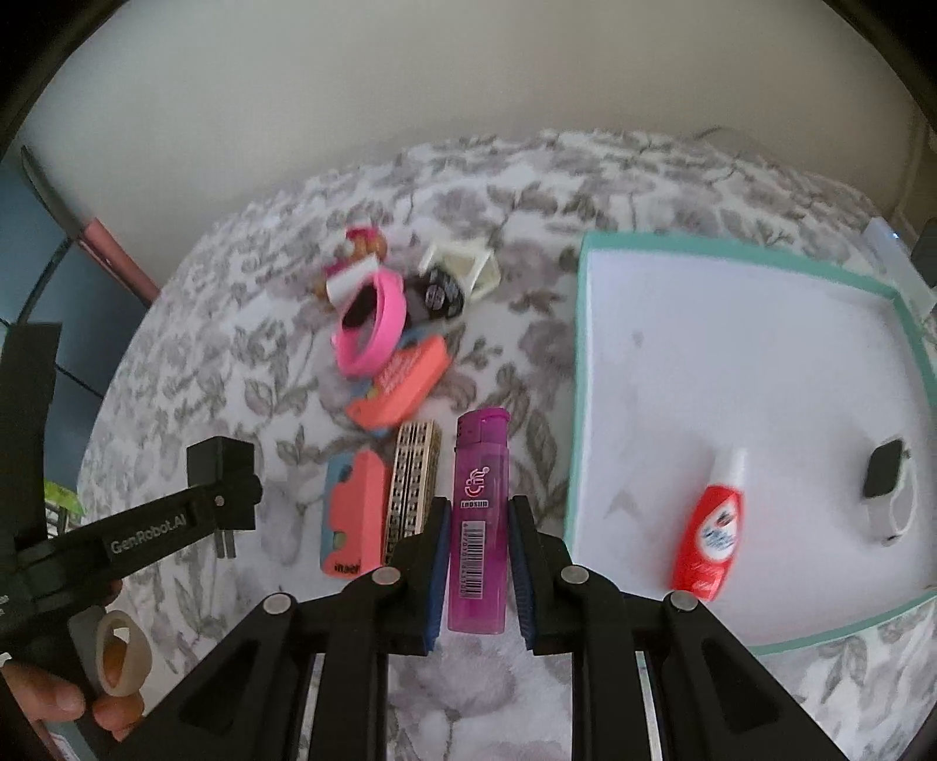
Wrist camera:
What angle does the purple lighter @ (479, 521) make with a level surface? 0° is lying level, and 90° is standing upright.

3°.

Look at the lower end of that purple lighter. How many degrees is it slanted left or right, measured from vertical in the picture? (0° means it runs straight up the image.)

Left by 2°.

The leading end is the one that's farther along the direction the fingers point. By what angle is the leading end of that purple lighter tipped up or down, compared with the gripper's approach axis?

Up by 54°.

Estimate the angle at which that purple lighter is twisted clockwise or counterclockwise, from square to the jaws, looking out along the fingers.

Clockwise by 3°.

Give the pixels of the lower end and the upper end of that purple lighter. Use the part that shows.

(474, 634) and (484, 406)

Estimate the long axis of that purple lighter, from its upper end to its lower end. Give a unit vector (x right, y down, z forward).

[-0.05, 0.89, -0.45]

